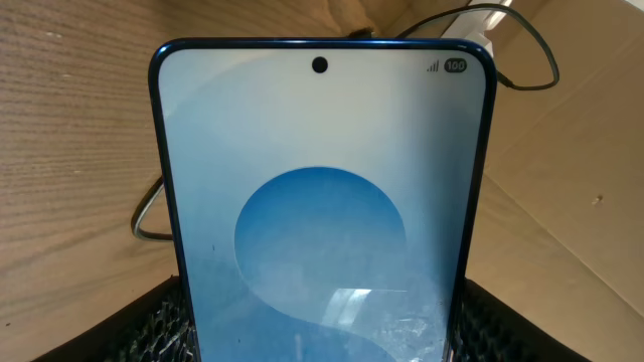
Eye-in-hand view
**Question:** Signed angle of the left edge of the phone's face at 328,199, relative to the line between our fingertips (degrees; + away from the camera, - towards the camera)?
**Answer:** 1

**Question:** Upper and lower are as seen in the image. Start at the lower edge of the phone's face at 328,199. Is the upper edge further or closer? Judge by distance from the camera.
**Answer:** closer

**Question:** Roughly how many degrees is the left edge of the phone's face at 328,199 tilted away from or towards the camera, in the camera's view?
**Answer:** away from the camera by 1°

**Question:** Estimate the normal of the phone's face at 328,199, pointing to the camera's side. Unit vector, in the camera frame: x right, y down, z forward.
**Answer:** [-0.03, 0.31, -0.95]

